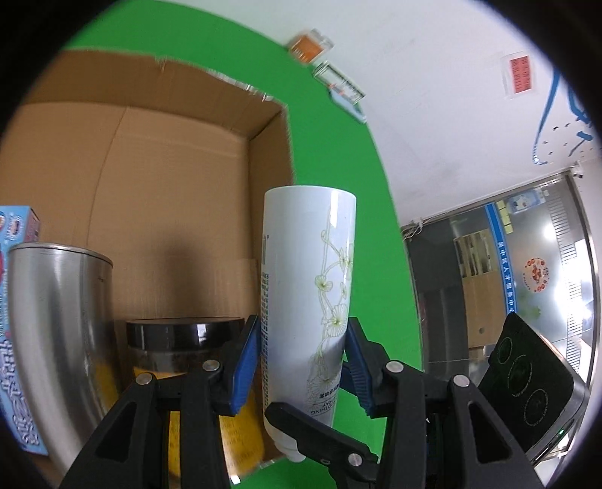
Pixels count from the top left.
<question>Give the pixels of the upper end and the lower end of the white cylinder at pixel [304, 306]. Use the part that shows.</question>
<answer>[310, 186] and [298, 425]</answer>
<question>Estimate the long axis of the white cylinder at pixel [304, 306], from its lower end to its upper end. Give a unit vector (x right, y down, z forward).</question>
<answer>x=0.04, y=-1.00, z=0.01</answer>
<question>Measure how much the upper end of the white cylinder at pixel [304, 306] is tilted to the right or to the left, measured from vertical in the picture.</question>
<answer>to the right by 3°</answer>
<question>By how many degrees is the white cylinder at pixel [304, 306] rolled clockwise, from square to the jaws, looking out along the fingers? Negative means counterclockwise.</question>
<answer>2</answer>
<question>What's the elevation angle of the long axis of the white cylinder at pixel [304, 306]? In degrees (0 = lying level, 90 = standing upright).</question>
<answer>17°</answer>
